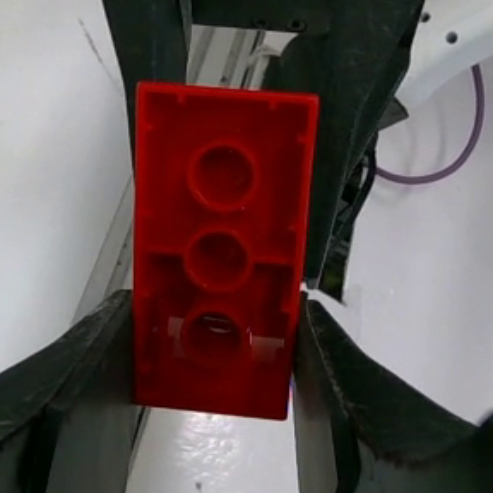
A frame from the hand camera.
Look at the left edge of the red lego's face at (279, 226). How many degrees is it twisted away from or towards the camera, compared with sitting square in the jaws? away from the camera by 3°
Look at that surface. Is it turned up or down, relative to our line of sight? down
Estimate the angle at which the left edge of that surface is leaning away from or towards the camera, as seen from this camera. away from the camera by 1°
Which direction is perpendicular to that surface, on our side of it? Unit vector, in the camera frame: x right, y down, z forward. x=-0.06, y=0.33, z=-0.94
